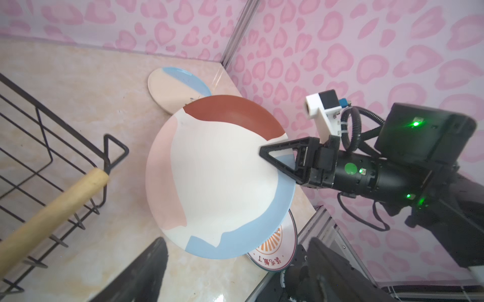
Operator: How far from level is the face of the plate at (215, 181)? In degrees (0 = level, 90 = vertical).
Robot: 39°
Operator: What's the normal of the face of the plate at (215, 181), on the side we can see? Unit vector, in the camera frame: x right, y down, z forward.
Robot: x=-0.01, y=-0.21, z=-0.98
